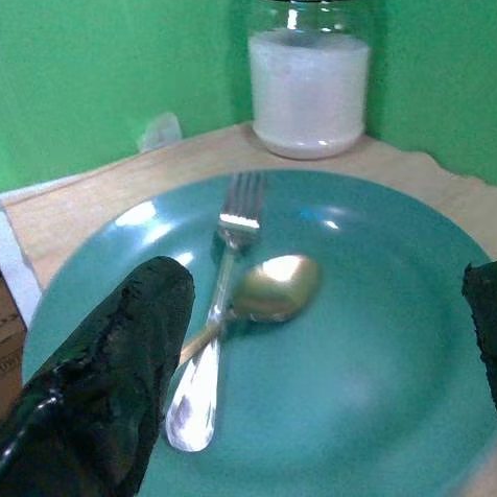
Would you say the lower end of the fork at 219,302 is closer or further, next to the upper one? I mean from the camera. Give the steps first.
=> Ends: lower 184,450; upper 250,169
Axis, upper to lower (right, down, forward): [-0.12, 0.66, -0.74]
Result: Closer
